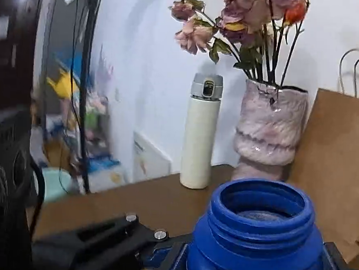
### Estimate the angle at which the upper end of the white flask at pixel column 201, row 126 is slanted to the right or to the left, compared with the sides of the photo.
to the right by 9°

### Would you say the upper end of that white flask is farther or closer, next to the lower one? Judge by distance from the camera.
closer

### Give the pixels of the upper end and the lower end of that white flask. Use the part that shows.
column 212, row 64 and column 192, row 189

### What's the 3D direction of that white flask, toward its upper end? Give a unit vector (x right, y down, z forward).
[0.11, -0.93, -0.34]

